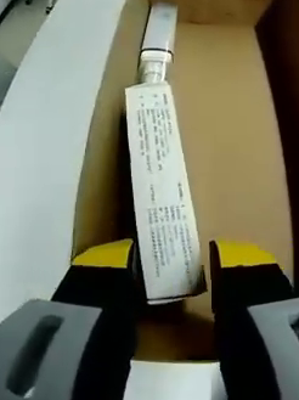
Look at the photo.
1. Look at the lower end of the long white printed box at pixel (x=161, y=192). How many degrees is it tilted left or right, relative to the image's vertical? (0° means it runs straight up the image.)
8° right
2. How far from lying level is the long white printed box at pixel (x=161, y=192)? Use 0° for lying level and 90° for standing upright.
1°
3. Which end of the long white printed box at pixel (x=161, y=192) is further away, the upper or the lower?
The upper end
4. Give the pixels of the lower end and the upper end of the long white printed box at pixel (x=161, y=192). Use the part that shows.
(x=177, y=300) and (x=148, y=83)
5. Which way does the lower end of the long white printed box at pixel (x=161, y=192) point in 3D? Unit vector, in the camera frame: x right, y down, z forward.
[0.11, 0.96, -0.24]
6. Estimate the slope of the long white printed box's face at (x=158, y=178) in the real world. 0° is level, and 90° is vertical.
1°
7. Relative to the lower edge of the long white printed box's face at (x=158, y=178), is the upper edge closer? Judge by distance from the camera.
No
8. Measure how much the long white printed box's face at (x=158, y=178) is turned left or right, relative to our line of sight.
2° left
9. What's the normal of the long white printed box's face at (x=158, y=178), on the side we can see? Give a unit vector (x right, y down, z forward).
[-0.07, -0.23, -0.97]
